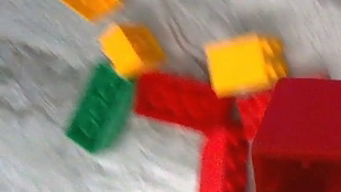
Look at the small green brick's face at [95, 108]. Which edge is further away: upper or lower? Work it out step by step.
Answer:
Normal (right, down, forward): (-0.55, 0.11, -0.83)
Result: The lower edge
